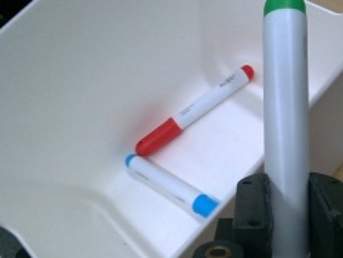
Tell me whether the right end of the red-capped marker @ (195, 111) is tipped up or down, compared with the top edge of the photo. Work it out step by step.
Ends: right (252, 69); left (137, 153)
Result: up
